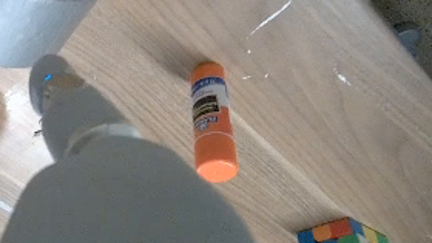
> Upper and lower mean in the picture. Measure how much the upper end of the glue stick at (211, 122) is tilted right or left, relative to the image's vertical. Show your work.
Ends: upper (206, 62); lower (217, 182)
Result: left by 5 degrees
